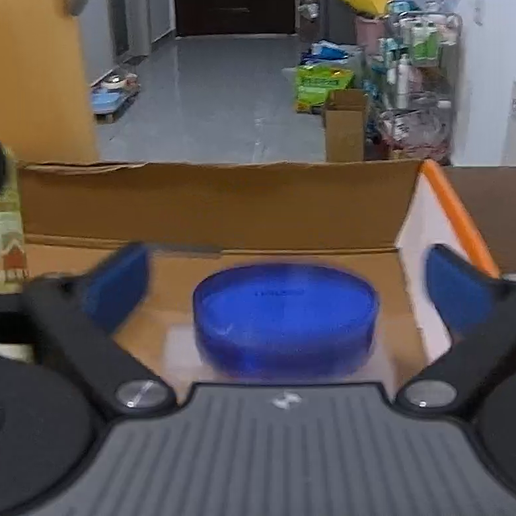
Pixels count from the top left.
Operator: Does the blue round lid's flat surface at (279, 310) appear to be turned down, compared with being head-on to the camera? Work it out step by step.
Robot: Normal (right, down, forward): [-0.02, -0.68, -0.73]
Result: No.
